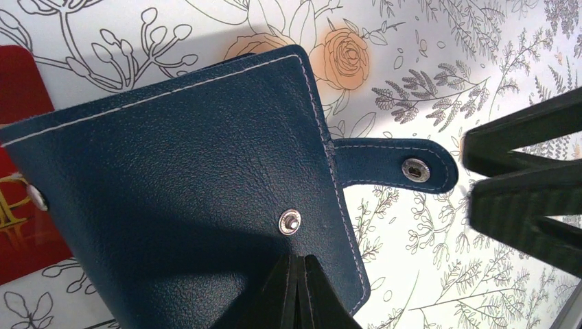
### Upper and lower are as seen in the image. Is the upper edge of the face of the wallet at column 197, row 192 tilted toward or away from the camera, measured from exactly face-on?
toward

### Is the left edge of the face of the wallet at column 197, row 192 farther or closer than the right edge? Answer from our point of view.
closer

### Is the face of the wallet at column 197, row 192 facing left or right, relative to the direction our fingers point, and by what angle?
36° right

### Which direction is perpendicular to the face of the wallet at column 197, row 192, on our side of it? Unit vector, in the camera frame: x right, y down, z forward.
[0.55, 0.10, -0.83]

